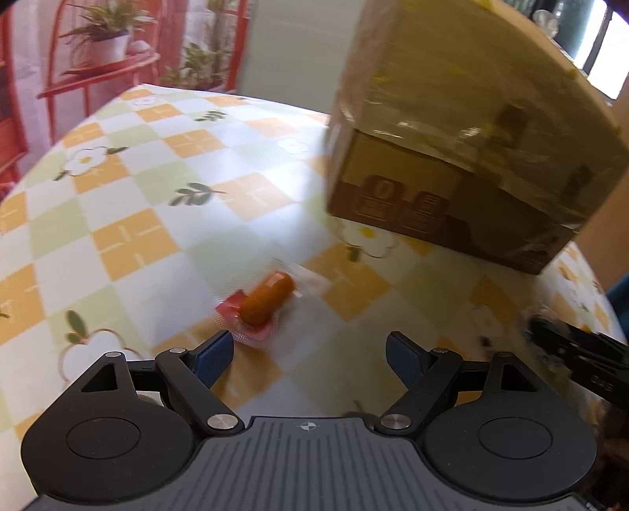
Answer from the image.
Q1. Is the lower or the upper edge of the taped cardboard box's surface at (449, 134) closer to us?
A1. upper

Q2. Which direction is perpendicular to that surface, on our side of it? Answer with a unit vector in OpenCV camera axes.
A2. [-0.10, 0.72, -0.68]

